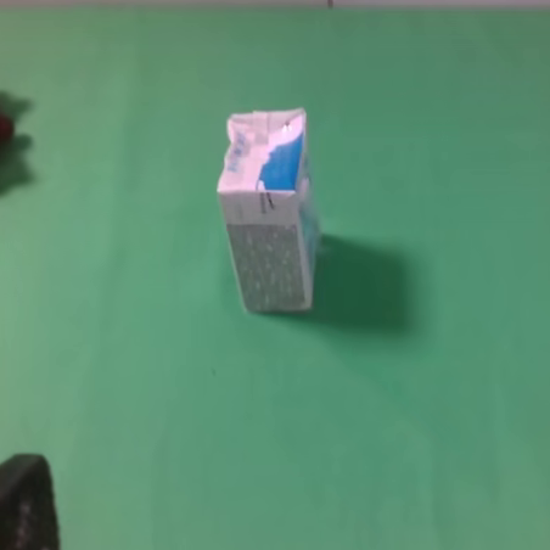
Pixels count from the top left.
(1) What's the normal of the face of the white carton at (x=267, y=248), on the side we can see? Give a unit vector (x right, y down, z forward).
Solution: (-0.07, 0.79, -0.61)
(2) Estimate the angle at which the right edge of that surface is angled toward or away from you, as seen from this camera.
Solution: 7 deg toward
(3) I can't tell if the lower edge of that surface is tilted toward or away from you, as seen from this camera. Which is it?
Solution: away
